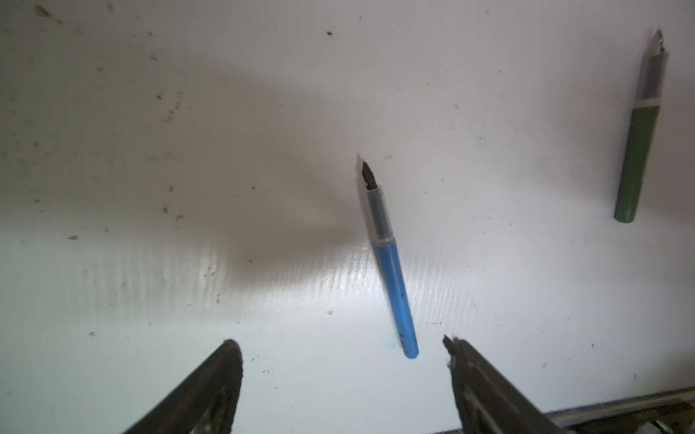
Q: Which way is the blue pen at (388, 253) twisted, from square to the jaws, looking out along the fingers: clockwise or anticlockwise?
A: anticlockwise
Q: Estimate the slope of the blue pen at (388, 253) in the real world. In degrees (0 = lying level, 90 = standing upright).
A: 3°
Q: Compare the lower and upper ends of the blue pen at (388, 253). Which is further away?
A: lower
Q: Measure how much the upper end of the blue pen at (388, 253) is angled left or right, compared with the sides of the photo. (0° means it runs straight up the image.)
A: left by 13°
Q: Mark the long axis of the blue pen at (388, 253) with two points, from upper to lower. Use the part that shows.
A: (367, 160) and (412, 358)
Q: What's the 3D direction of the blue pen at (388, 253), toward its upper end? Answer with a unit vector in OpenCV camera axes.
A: x=-0.26, y=-0.94, z=-0.23
